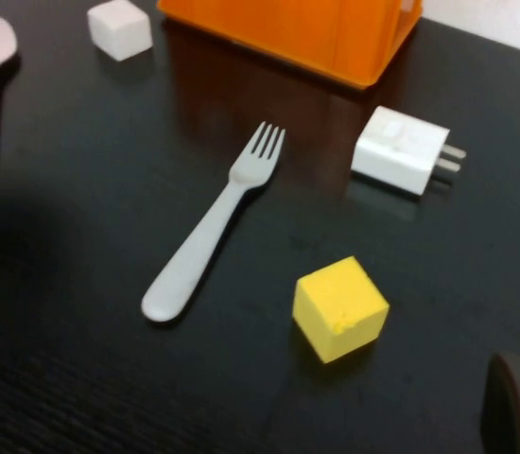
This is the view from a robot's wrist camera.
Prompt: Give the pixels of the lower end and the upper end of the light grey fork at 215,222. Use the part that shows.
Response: 151,320 and 277,126

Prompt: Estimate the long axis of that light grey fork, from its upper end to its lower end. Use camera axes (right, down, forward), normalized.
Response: [-0.39, 0.69, -0.61]

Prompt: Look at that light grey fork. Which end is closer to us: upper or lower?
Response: The lower end.

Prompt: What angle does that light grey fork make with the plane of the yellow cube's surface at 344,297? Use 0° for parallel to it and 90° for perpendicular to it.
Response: 4°.

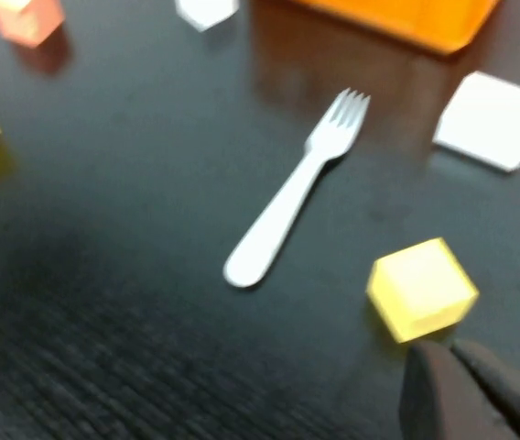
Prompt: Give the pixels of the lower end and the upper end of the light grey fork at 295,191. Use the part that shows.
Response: 232,285 and 362,92

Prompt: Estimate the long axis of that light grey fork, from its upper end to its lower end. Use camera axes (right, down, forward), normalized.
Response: [-0.49, 0.71, -0.50]

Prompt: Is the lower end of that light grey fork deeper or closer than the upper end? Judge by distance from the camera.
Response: Closer.

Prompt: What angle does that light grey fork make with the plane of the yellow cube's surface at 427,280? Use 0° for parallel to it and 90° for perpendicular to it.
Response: 4°.

